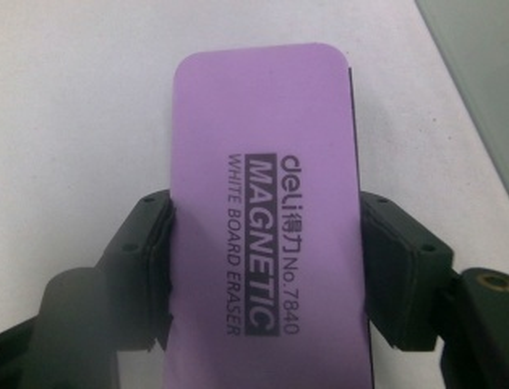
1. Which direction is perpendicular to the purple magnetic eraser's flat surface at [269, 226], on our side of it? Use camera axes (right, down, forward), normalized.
(-0.06, -0.11, -0.99)
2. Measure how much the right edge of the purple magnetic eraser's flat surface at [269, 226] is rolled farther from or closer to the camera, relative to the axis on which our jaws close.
8° closer.
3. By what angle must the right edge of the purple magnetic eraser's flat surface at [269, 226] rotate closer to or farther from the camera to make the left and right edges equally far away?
Turn it 1° farther from the camera.
